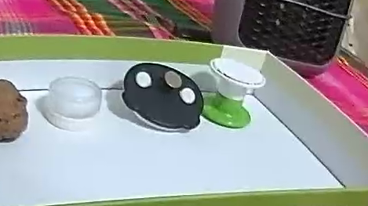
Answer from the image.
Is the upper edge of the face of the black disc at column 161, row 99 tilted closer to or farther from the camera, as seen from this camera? Farther from the camera.
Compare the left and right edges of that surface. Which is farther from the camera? The right edge.
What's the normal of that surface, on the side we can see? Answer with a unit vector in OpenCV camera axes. x=0.40, y=-0.54, z=-0.74
